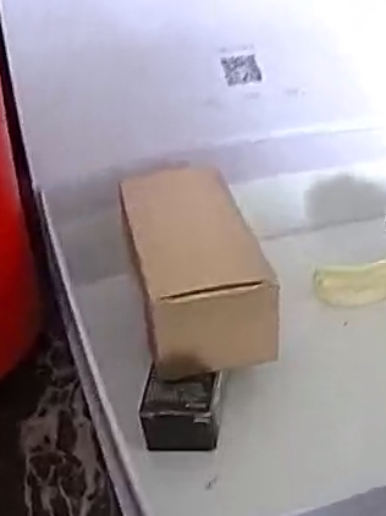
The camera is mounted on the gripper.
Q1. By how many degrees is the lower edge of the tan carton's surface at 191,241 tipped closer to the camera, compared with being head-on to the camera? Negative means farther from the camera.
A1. 61

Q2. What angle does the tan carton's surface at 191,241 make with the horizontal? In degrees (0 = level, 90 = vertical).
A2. 1 deg

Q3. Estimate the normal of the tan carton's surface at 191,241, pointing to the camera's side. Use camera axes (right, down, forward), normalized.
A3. x=-0.07, y=-0.86, z=-0.51

